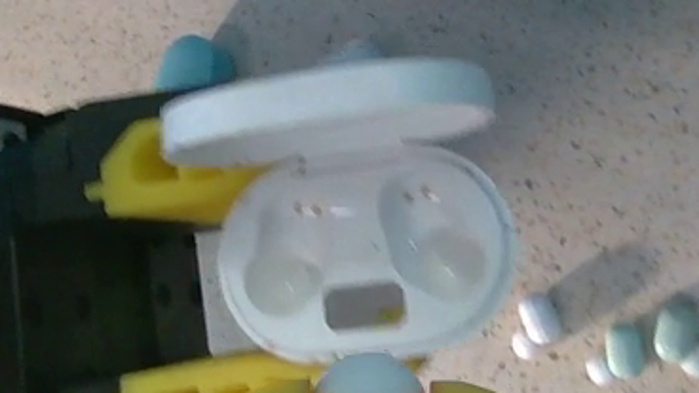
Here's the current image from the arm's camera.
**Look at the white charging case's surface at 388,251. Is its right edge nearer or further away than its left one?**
nearer

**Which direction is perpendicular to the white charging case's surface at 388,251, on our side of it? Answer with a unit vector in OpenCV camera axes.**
(-0.21, -0.11, -0.97)

